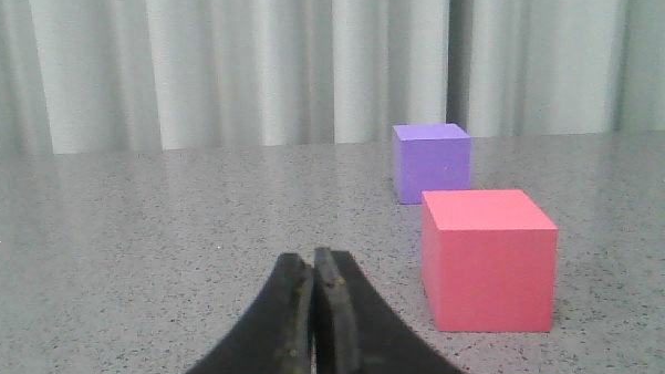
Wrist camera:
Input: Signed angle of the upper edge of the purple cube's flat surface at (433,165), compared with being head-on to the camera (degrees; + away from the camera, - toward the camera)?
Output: -18
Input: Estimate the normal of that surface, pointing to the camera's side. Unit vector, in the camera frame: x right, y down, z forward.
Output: (0.02, 0.33, -0.94)
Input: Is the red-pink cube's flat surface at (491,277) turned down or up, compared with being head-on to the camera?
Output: Down.
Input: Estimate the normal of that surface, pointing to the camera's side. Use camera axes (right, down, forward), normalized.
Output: (-0.05, 0.33, -0.94)
